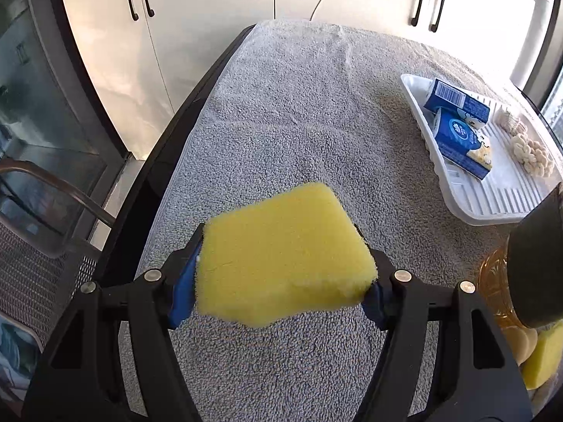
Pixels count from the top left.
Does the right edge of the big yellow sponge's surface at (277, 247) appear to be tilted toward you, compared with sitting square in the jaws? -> Yep.
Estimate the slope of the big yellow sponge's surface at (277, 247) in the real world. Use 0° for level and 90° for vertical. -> 19°.
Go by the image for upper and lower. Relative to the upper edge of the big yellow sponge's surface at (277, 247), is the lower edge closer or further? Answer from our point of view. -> Closer.
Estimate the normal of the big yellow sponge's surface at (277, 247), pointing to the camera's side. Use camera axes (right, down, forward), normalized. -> x=-0.16, y=-0.69, z=-0.71
